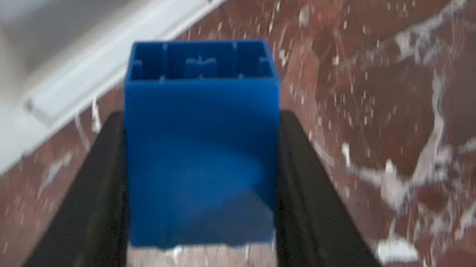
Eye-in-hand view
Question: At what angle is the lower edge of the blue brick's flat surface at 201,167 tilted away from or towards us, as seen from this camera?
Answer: Away by 39°.

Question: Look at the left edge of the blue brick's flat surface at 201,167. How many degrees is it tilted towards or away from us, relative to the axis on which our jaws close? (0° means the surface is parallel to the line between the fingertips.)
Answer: Towards by 3°.

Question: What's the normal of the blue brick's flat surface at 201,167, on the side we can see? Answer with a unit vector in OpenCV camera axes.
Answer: x=0.13, y=0.57, z=-0.81

